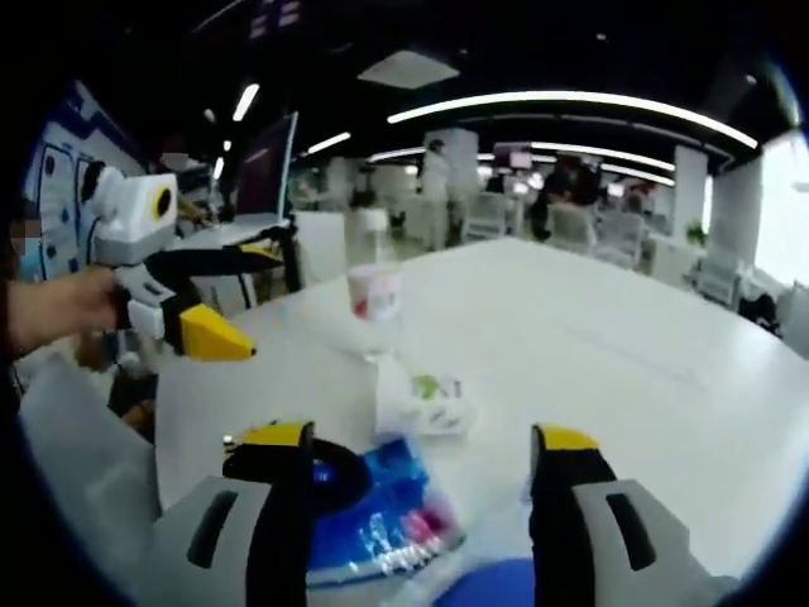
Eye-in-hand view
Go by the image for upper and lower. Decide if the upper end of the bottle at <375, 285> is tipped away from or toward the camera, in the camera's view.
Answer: Toward the camera.
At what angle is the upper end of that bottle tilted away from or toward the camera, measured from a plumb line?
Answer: 9 degrees away from the camera.
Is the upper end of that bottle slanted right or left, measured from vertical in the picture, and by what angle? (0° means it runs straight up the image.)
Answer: 6 degrees left.
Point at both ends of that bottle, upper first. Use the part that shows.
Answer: <369, 208> and <384, 361>
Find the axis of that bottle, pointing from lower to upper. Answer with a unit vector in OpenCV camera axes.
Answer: [-0.07, -0.96, -0.27]
